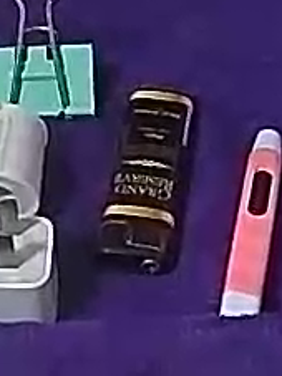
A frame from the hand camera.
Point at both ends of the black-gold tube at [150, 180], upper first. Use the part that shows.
[165, 87] and [134, 273]

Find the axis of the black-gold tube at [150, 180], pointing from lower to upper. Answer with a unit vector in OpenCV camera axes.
x=0.13, y=-0.75, z=0.64

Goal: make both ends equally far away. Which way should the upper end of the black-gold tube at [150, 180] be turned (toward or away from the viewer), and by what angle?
turn it 41° toward the viewer

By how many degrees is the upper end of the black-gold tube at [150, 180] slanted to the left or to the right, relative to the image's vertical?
9° right

